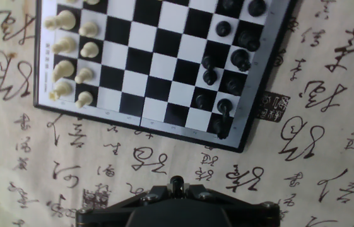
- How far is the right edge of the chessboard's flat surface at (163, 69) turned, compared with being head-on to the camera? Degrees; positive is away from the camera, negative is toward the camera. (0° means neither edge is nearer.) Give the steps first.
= Normal (right, down, forward): [-0.08, 0.39, -0.92]
Result: -8
